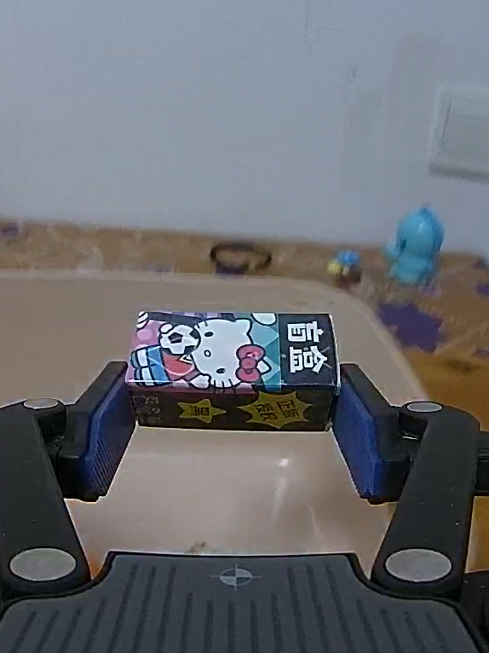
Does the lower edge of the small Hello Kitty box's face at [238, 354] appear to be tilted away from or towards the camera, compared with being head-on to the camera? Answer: towards
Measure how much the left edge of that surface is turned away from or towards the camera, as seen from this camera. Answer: away by 1 degree
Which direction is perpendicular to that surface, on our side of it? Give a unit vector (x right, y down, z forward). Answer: x=-0.01, y=-0.53, z=-0.85
